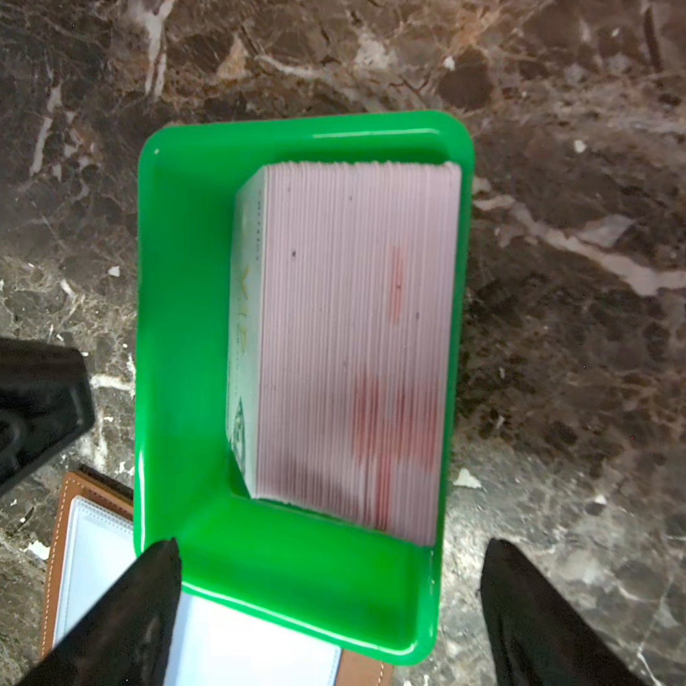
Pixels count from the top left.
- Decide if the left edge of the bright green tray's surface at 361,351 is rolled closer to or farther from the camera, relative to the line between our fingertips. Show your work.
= Normal (right, down, forward): x=-0.30, y=0.11, z=-0.95
Line between the fingertips: x=1.00, y=0.00, z=0.05
Result: Farther from the camera.
